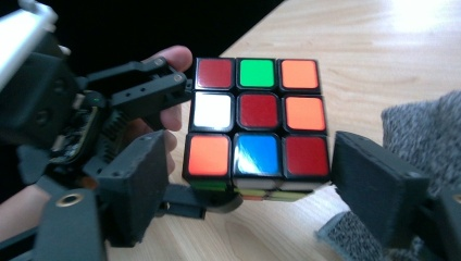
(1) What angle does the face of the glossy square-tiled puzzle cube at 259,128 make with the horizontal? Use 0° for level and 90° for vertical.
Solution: 37°
